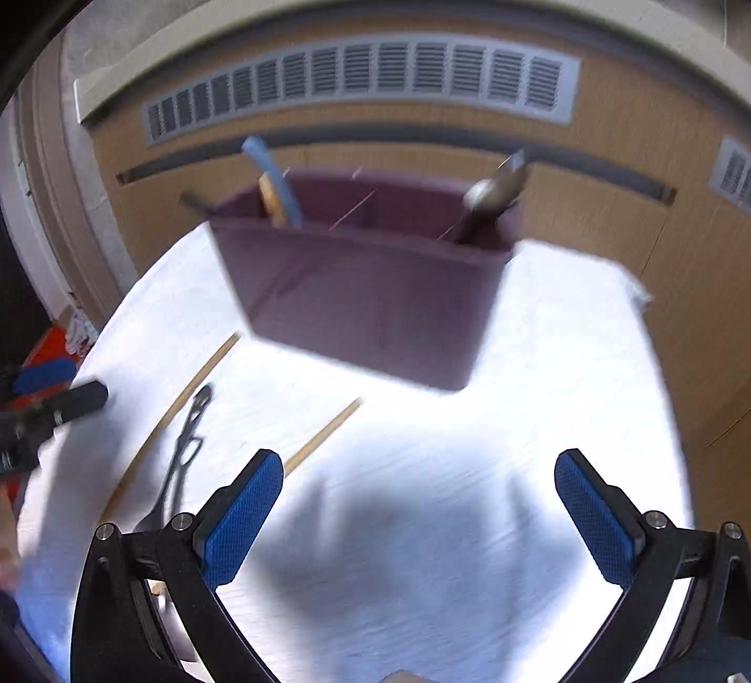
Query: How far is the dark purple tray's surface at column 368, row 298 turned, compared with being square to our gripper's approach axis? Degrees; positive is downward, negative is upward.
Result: 36
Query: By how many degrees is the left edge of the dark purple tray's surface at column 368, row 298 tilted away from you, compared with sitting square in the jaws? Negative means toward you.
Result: 16
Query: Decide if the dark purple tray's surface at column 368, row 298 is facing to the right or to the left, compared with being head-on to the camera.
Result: Left.
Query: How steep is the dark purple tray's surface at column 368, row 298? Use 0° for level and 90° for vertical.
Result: 89°.
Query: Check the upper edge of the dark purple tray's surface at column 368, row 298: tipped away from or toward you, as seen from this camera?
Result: Toward.
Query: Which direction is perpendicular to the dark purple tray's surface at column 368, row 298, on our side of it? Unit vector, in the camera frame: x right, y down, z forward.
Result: [-0.36, 0.71, -0.60]
